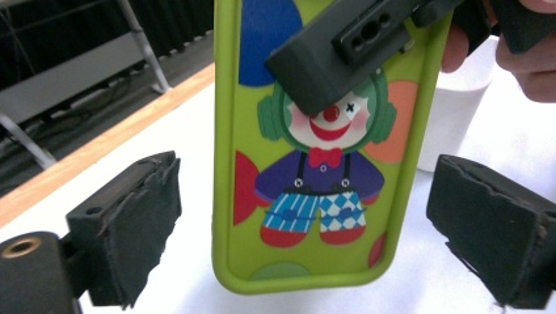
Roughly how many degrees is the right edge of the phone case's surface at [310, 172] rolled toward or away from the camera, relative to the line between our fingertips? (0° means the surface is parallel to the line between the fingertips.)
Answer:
11 deg away
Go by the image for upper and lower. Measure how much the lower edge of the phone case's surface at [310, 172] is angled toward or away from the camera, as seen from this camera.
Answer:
21 deg away
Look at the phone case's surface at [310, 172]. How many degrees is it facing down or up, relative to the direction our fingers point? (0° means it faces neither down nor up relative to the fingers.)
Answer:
0 deg
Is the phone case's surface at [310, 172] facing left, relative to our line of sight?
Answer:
nope
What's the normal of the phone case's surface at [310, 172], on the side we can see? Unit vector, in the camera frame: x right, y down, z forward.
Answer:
x=0.19, y=0.30, z=-0.94
